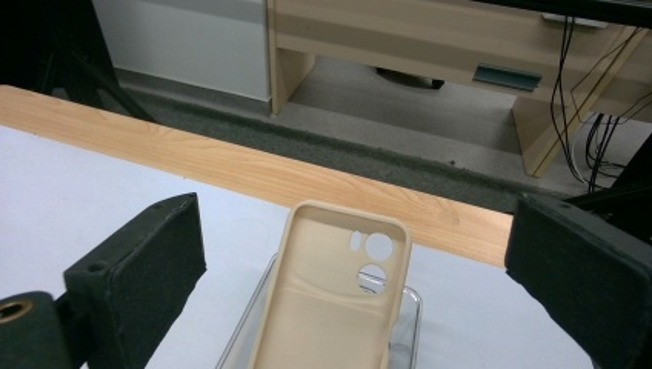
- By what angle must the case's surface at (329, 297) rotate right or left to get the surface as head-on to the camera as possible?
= Turn it right by 1°.
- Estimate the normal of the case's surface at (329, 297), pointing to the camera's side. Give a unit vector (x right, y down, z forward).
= x=-0.02, y=-0.27, z=-0.96
